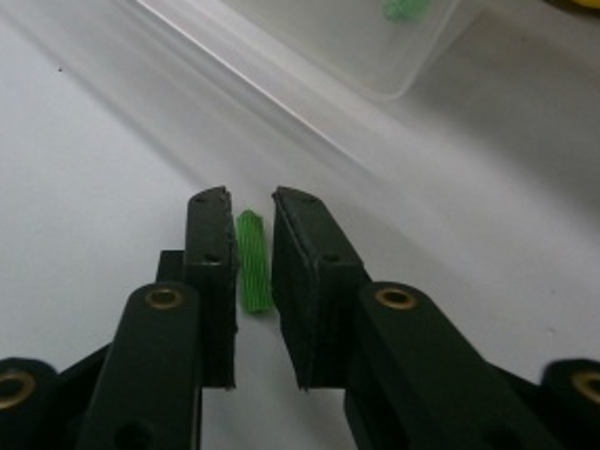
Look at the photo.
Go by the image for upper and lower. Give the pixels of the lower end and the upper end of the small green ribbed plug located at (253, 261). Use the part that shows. (260, 314) and (247, 209)
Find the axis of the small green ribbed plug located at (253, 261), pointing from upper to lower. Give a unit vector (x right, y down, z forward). x=0.15, y=0.93, z=-0.33
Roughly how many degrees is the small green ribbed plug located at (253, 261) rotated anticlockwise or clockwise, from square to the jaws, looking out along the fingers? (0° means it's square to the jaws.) 6° anticlockwise
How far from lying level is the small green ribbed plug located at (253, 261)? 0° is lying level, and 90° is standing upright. 1°
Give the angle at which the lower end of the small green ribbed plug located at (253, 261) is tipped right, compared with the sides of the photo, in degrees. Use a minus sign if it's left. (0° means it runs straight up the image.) 7
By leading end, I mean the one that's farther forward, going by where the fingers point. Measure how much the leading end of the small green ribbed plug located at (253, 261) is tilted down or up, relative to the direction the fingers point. 48° up
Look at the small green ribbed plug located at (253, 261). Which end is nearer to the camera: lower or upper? lower
